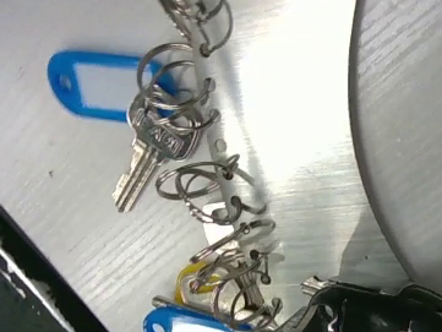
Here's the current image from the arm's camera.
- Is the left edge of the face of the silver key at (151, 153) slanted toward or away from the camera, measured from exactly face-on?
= away from the camera
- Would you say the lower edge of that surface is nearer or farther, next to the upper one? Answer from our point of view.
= farther
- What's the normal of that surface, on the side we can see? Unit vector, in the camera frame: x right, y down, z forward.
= [-0.55, 0.18, -0.82]
